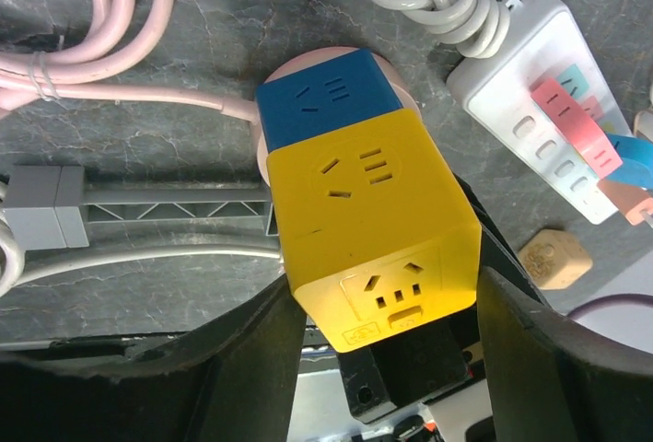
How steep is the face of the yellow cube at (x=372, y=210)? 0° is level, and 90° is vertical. 89 deg
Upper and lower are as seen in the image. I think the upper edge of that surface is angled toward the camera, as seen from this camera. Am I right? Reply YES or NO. NO
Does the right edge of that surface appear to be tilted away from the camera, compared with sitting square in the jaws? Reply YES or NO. NO
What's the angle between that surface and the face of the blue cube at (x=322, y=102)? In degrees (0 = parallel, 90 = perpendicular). 2 deg
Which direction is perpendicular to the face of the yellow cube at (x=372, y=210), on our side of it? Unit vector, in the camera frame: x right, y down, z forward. x=-0.28, y=-0.55, z=-0.78
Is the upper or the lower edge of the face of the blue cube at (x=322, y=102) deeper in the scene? Upper
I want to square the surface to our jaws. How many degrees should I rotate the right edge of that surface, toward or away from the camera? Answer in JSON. {"turn": "away", "degrees": 8}
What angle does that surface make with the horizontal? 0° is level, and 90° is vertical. 89 deg
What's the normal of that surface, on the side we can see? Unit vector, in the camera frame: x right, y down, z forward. x=-0.28, y=-0.58, z=-0.77
